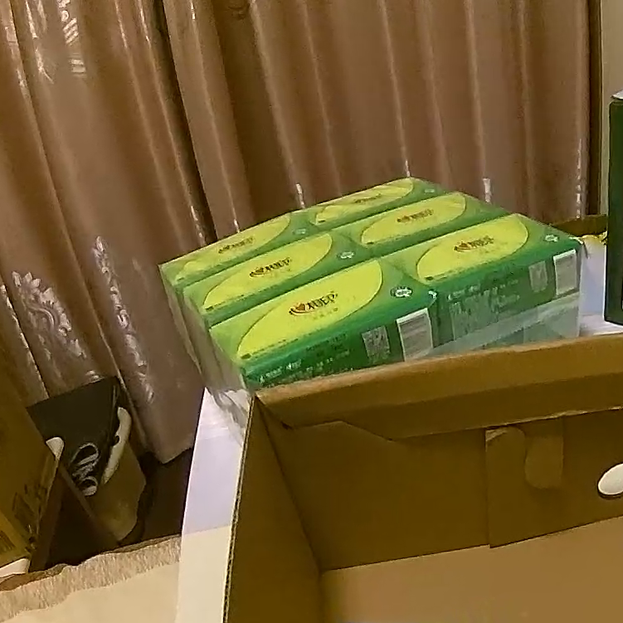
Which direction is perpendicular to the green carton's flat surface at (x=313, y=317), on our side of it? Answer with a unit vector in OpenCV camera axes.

(-0.19, -0.85, -0.48)

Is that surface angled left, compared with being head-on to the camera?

Yes.

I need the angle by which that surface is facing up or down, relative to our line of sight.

60° up.

